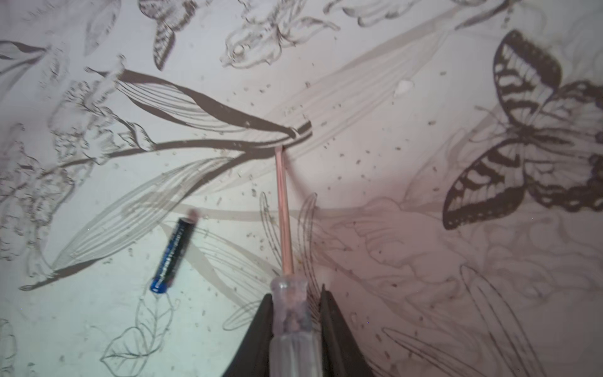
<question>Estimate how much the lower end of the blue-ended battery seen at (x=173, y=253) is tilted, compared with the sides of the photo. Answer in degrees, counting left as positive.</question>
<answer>23</answer>
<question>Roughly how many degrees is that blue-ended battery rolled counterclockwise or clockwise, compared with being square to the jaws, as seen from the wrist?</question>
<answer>Clockwise by 25°.</answer>
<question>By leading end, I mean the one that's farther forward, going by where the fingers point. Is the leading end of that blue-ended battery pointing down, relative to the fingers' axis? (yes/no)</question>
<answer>No.</answer>
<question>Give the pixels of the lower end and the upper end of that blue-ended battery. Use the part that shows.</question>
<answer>(x=157, y=293) and (x=188, y=218)</answer>
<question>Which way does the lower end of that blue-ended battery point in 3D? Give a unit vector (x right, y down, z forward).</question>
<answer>(-0.37, 0.93, -0.09)</answer>
